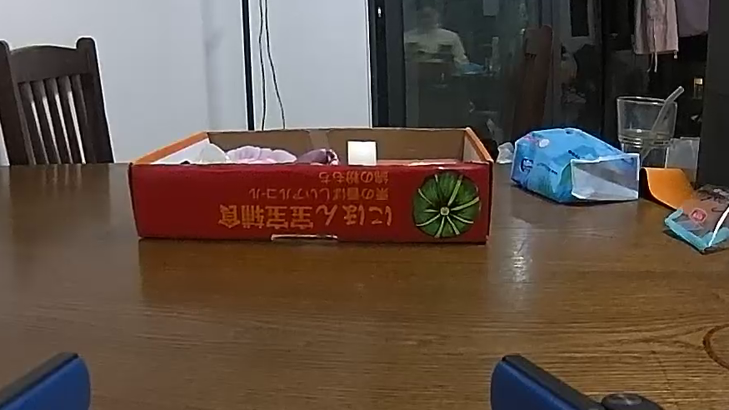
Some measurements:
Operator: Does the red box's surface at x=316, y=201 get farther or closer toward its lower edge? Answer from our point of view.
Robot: farther
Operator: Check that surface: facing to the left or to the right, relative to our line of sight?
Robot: left
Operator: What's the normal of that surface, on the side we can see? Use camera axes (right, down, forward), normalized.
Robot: x=-0.08, y=0.30, z=-0.95
